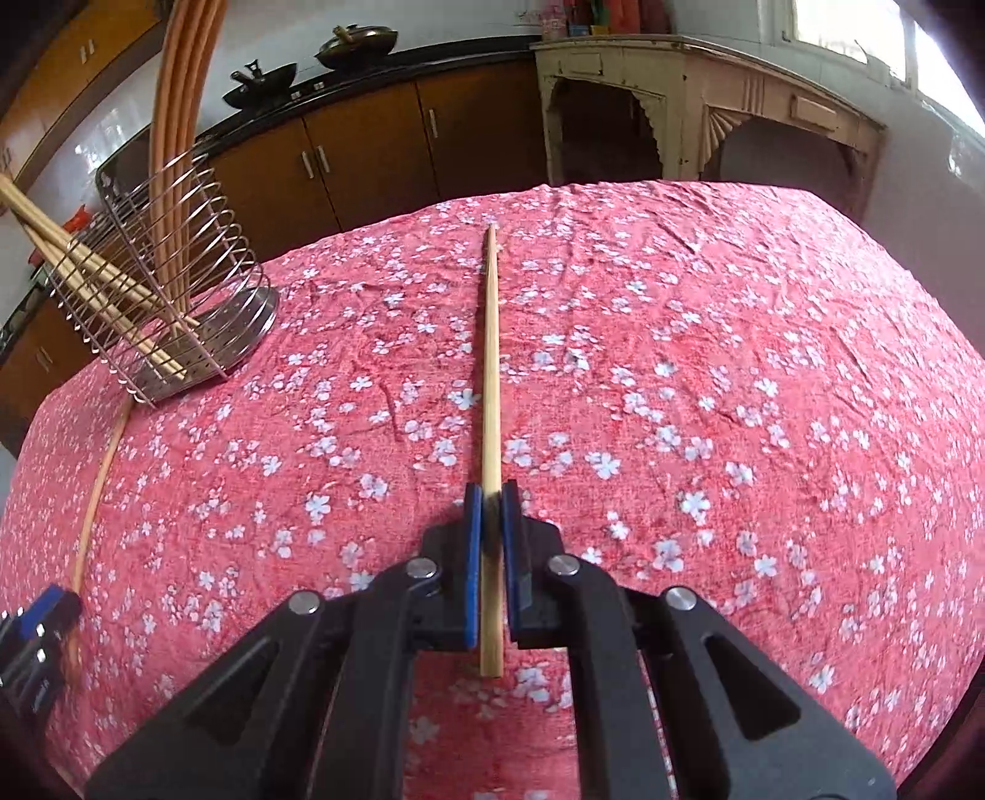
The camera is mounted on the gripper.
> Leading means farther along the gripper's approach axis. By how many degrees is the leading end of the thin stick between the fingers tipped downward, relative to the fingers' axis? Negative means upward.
-37
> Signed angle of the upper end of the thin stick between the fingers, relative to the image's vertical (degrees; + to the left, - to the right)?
0
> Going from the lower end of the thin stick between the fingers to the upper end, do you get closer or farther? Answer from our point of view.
Farther.
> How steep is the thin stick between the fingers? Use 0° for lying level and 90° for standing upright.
0 deg.
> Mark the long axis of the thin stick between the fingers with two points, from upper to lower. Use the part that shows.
(491, 224) and (491, 677)
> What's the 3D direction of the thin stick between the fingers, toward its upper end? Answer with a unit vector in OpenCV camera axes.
[0.00, -0.78, 0.62]
